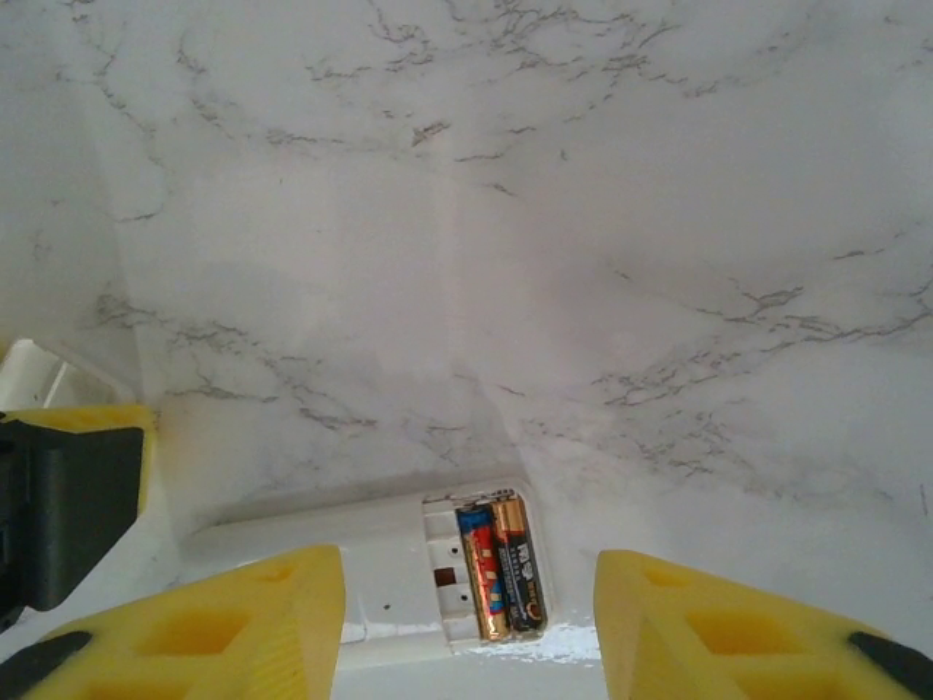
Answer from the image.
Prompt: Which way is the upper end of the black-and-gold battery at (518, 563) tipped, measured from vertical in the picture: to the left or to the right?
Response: To the left.

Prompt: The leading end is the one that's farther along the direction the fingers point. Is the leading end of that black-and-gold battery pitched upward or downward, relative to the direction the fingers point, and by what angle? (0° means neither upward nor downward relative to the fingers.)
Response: Upward by 65 degrees.

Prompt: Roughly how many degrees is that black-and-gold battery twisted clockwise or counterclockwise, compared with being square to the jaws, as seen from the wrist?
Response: Counterclockwise by 11 degrees.

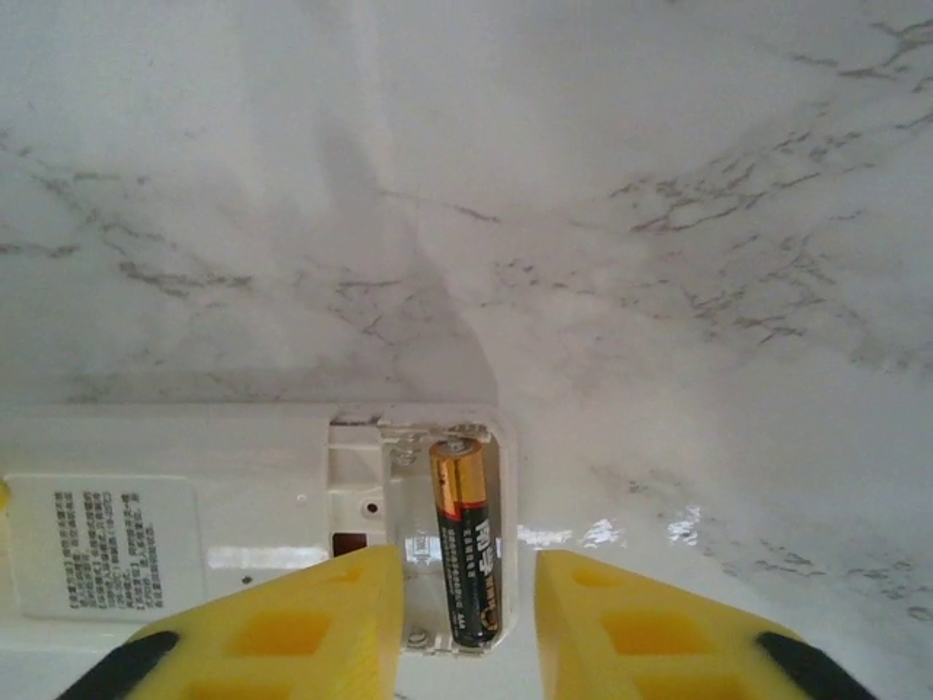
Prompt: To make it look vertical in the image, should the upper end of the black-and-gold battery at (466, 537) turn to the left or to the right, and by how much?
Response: Turn it to the right by 6 degrees.

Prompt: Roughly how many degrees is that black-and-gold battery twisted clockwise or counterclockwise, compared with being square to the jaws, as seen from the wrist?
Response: Counterclockwise by 5 degrees.

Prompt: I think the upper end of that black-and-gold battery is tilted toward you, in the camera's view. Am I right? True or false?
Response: True.

